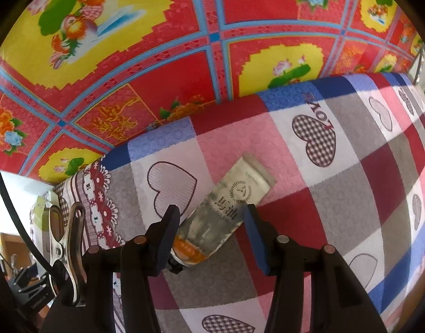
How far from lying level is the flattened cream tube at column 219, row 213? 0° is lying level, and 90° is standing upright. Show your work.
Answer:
Ends: lower column 176, row 261; upper column 259, row 161
Axis, upper to lower (right, down, forward): (-0.64, 0.74, -0.21)
Up: (-0.16, -0.25, -0.95)
Result: 6 deg
